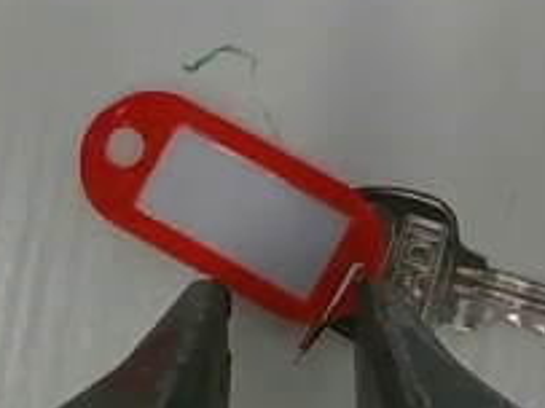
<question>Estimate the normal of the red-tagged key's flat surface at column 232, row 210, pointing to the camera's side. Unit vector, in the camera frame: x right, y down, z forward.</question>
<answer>(-0.02, -0.03, -1.00)</answer>
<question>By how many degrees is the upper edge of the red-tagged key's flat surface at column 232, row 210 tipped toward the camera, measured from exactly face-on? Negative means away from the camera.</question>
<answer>-1</answer>
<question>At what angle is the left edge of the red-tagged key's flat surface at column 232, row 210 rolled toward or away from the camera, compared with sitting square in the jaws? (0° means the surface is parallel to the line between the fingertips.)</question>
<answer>0 deg</answer>
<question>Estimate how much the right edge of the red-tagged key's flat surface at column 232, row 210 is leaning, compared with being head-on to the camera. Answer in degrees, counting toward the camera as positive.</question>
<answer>4</answer>
